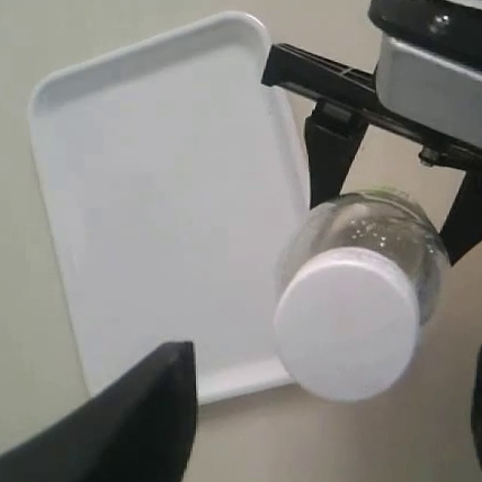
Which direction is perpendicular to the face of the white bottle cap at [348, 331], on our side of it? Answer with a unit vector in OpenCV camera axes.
x=-0.30, y=-0.03, z=-0.95
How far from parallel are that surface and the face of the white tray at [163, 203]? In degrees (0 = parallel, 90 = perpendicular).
2°.
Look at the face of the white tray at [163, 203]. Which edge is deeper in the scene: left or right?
Left.
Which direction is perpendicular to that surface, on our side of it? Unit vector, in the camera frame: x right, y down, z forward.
x=-0.34, y=-0.03, z=-0.94
